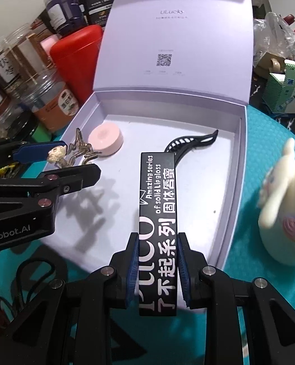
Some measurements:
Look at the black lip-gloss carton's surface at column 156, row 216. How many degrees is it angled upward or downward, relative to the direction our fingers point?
32 deg upward
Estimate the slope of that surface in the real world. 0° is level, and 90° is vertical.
6 deg
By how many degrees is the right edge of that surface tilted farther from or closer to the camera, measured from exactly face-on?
4 deg closer to the camera
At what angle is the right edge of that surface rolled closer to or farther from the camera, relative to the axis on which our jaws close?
3 deg closer to the camera
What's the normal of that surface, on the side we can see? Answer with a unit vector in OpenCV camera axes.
[-0.11, -0.34, -0.93]
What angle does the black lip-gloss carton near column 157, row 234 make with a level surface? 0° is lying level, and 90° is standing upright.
2 deg
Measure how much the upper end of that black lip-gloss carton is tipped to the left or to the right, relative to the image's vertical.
1 deg to the left
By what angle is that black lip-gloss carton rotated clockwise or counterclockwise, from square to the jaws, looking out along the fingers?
1 deg counterclockwise
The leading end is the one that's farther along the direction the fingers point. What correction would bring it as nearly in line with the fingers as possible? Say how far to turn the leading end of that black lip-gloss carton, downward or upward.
Turn it 57 deg downward
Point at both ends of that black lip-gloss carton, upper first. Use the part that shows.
column 156, row 152 and column 159, row 316
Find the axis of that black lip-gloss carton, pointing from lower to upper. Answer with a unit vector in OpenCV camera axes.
[0.01, -0.94, 0.35]
